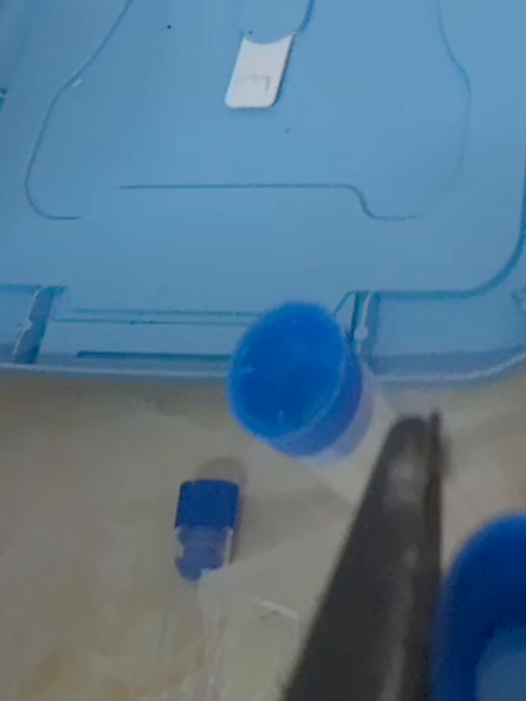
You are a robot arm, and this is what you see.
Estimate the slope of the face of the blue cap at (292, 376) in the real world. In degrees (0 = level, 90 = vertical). 10 degrees
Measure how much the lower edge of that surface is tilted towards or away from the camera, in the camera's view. 8 degrees towards
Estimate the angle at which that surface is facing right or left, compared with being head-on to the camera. 23 degrees left
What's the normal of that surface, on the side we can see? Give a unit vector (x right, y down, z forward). x=-0.41, y=-0.15, z=-0.90
